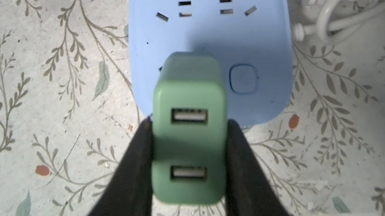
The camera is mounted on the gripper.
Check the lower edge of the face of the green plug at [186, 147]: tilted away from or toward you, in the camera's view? Away
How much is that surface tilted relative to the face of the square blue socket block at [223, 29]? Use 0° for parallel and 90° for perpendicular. 6°
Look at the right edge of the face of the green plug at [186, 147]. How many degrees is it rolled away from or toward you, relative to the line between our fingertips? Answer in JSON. {"direction": "toward", "degrees": 1}
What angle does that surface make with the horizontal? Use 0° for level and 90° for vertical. 6°
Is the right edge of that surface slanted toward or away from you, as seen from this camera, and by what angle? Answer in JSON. {"direction": "toward", "degrees": 2}
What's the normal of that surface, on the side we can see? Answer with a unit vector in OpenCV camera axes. x=-0.01, y=0.41, z=-0.91
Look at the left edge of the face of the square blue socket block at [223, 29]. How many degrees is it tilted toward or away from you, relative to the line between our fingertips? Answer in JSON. {"direction": "away", "degrees": 5}
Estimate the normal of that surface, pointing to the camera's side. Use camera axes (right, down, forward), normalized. x=-0.06, y=0.33, z=-0.94
